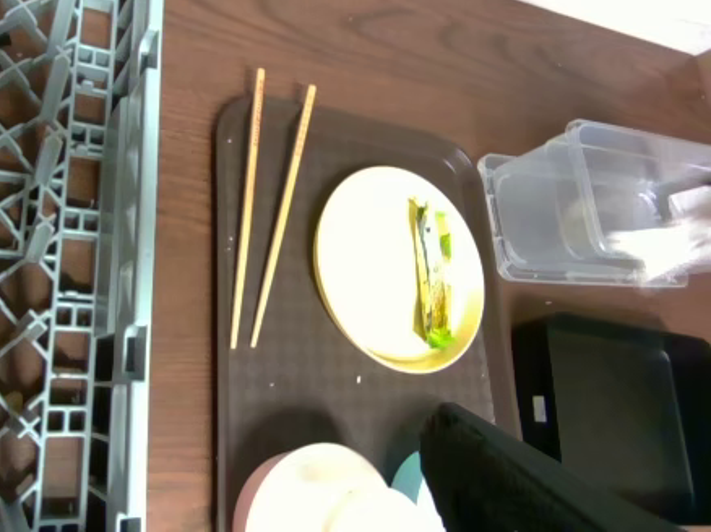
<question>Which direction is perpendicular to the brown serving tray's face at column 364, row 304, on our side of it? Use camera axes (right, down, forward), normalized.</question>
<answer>[0.61, -0.20, -0.76]</answer>
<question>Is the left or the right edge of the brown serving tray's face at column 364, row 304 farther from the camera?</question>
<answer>Right.</answer>
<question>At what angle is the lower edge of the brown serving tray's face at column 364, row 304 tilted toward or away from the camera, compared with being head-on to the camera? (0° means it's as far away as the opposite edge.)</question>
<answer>Toward by 11 deg.</answer>
